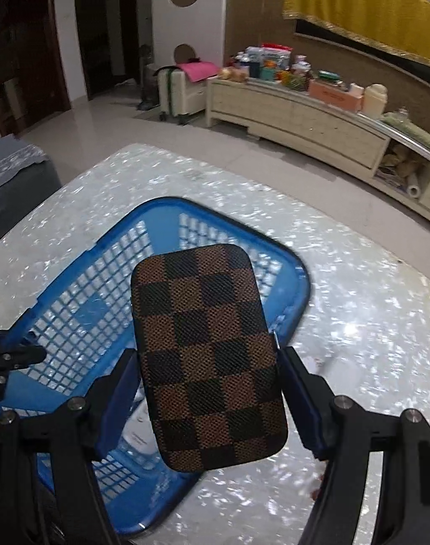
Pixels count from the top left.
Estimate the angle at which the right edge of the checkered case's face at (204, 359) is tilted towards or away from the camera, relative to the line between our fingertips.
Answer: 0°
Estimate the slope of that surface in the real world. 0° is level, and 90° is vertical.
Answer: 16°
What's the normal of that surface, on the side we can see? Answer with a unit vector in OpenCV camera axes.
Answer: (0.03, -0.34, -0.94)
